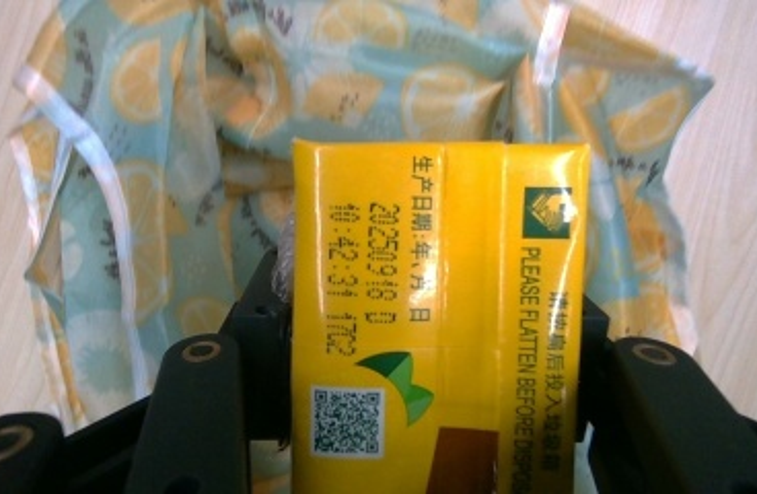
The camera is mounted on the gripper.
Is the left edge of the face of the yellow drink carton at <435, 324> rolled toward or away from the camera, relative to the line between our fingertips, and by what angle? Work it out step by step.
Normal (right, down, forward): [0.07, 0.04, -1.00]
Line between the fingertips: [1.00, 0.00, 0.04]
Result: 1 deg toward
